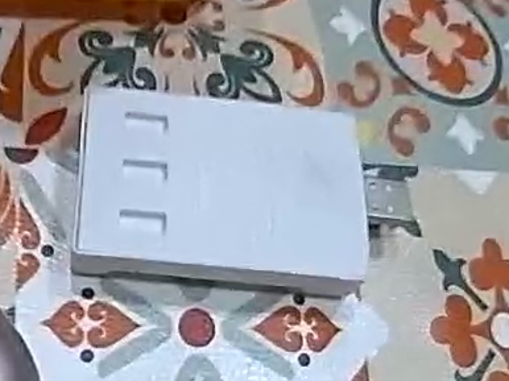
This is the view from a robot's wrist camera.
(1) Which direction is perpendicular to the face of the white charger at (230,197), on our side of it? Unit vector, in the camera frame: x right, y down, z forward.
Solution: [0.23, -0.45, -0.86]
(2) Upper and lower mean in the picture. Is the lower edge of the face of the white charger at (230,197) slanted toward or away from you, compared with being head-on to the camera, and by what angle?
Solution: 27 deg toward
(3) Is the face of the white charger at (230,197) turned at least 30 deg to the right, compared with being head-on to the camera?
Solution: no
